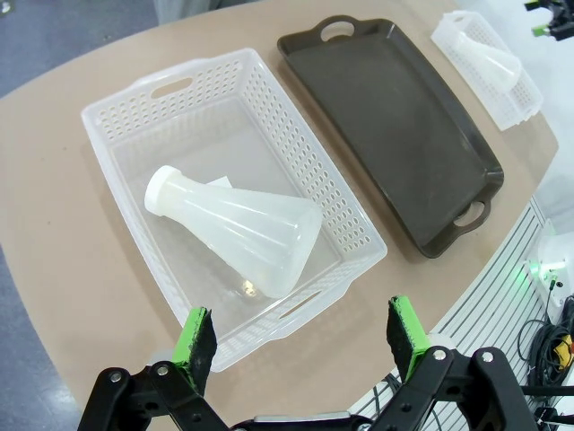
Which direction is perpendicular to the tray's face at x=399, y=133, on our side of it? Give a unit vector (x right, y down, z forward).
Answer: x=0.28, y=-0.27, z=-0.92
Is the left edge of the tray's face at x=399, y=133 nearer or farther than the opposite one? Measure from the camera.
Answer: Nearer.
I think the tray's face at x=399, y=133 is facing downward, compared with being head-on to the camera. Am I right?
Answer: No.
